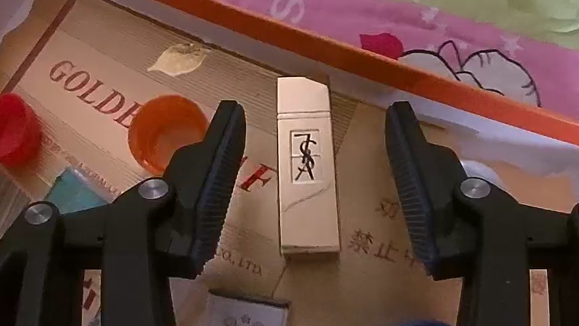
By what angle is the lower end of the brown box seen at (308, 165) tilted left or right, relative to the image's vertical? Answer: Right by 2°
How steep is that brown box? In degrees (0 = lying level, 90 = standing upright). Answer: 3°
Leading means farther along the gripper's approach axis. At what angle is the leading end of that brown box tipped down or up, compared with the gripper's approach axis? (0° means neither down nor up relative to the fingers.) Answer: Up by 41°
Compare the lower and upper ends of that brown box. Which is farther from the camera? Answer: Upper
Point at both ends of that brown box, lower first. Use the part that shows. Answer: (312, 254) and (304, 76)
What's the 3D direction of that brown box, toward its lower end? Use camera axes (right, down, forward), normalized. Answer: x=0.02, y=0.98, z=-0.21
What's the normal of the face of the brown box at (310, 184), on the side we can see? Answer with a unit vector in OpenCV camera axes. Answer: x=-0.01, y=-0.20, z=-0.98
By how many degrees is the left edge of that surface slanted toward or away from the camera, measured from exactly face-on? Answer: Toward by 2°
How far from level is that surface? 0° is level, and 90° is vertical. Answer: 5°
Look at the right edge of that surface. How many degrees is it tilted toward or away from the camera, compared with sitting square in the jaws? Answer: Away by 3°
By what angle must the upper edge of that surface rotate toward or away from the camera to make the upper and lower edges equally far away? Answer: Turn it toward the camera by 9°
